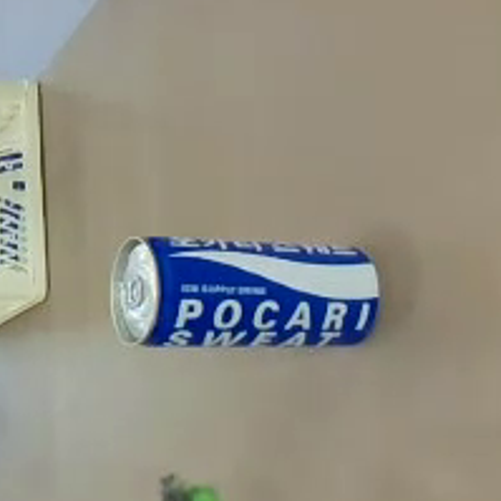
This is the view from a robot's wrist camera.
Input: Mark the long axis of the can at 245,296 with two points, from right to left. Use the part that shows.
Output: 379,300 and 111,291
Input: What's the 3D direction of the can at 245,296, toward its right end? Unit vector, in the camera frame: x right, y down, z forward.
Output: [0.87, 0.05, 0.48]
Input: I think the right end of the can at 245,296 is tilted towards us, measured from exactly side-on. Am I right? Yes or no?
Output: No.
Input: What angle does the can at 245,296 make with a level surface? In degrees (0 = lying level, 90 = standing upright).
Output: 87°.
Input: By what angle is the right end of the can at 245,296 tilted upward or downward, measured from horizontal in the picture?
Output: 2° down.
